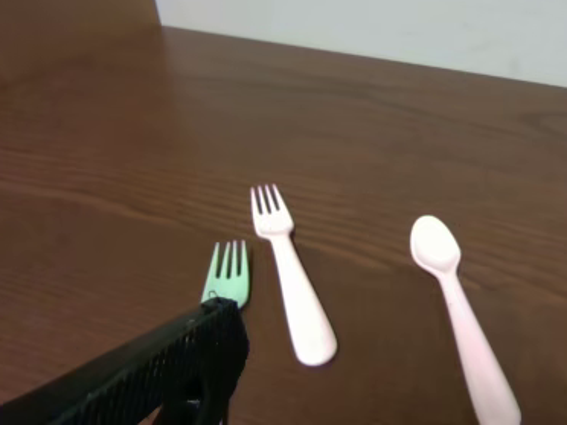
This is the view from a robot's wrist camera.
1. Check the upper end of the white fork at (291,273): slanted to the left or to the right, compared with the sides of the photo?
left
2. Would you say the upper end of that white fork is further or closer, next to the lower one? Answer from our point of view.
further
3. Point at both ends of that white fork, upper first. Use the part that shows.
(261,185) and (322,364)
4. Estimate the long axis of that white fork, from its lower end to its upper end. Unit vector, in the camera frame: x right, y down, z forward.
(-0.21, -0.58, 0.79)
